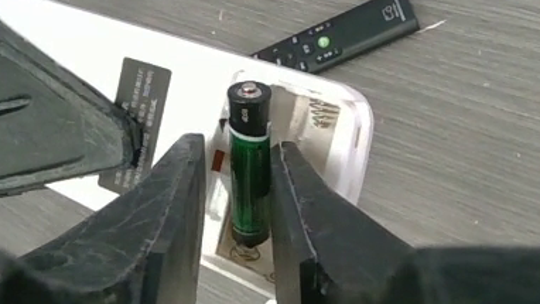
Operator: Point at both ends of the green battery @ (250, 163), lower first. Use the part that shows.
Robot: (249, 248) and (250, 81)
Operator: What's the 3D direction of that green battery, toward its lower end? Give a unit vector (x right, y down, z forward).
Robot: (-0.02, 0.91, 0.42)
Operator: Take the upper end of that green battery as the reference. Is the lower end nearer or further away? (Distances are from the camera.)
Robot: Further away
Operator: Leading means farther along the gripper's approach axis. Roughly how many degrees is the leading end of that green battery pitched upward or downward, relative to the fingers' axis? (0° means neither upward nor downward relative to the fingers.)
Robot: 58° upward
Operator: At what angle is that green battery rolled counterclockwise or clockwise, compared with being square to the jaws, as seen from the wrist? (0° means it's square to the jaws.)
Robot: 0°
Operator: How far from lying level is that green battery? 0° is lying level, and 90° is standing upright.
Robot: 34°
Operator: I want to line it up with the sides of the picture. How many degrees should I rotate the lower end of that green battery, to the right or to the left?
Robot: 0°
